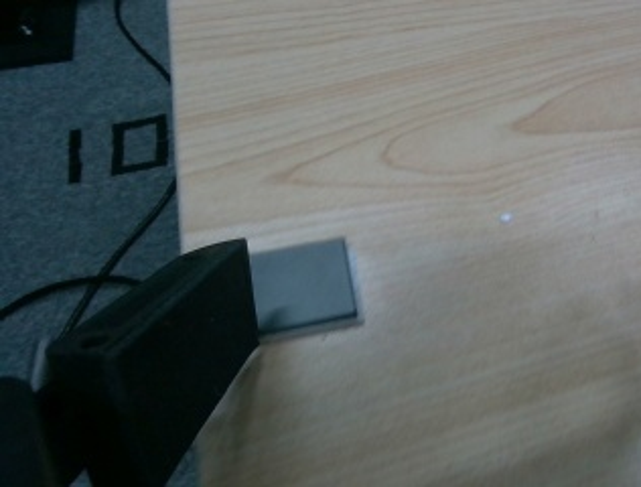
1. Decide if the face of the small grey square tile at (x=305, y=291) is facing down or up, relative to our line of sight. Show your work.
Normal (right, down, forward): x=-0.19, y=-0.47, z=-0.86
Result: up
